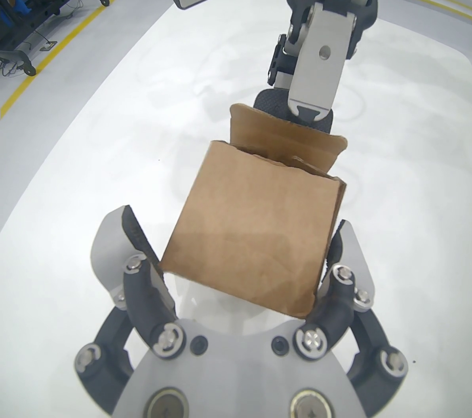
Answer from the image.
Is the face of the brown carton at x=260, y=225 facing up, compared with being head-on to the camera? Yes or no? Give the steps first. Normal (right, down, forward): x=0.03, y=-0.38, z=-0.92
Result: yes
